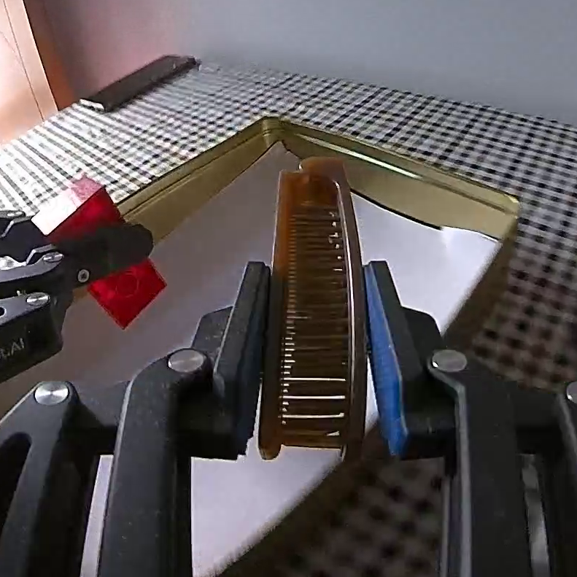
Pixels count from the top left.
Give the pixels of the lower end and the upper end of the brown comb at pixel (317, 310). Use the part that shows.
(317, 460) and (316, 158)
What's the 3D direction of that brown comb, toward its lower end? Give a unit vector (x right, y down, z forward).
(-0.04, 0.85, -0.52)
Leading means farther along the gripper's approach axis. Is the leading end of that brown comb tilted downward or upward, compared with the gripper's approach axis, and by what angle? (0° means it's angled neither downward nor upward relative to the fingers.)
27 deg upward
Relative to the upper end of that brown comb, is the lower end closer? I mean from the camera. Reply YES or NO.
YES
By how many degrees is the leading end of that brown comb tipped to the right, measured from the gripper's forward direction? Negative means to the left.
0
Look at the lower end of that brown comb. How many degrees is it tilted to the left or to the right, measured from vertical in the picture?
0 deg
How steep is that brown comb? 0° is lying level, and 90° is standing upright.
9 deg
